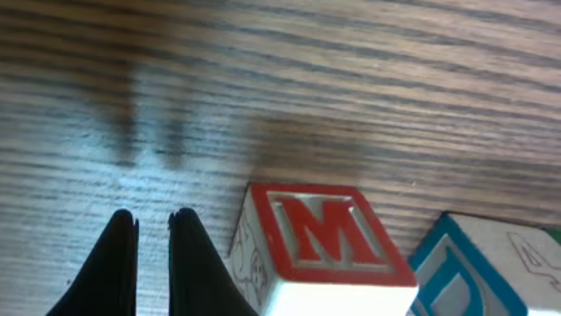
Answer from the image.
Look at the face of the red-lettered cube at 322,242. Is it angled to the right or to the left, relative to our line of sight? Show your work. Normal (right, down, forward): x=0.21, y=-0.79, z=-0.57
Result: Right.
